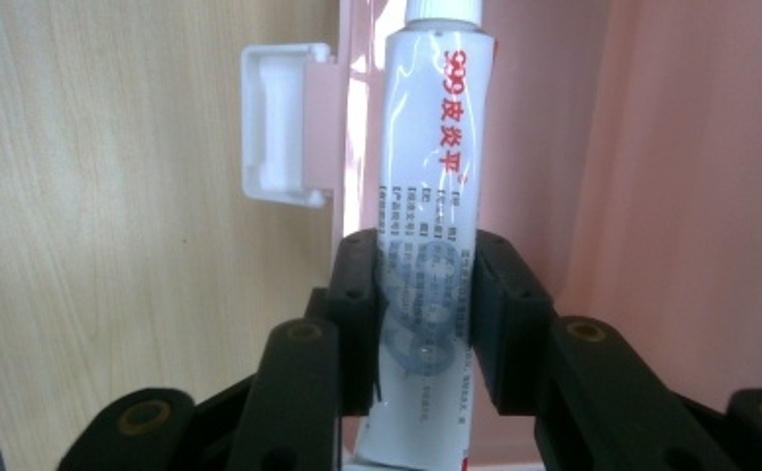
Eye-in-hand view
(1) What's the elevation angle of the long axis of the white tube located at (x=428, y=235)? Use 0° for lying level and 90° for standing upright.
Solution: 1 deg
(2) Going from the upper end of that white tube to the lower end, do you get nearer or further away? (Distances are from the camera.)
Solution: Further away
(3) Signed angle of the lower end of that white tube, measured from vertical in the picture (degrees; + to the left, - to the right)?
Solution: 1
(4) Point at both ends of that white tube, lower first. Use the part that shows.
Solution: (x=423, y=468) and (x=433, y=0)
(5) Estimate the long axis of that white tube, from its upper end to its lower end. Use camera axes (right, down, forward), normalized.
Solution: (0.01, 0.96, 0.28)
